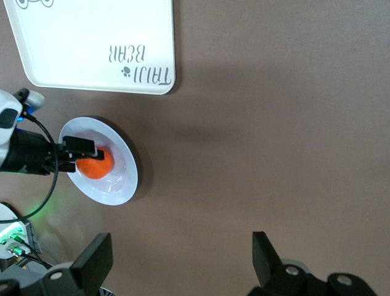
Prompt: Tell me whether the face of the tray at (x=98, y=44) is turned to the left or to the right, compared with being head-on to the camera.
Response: Left

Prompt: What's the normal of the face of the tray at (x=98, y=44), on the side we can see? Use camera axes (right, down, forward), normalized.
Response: (-0.37, 0.37, -0.85)

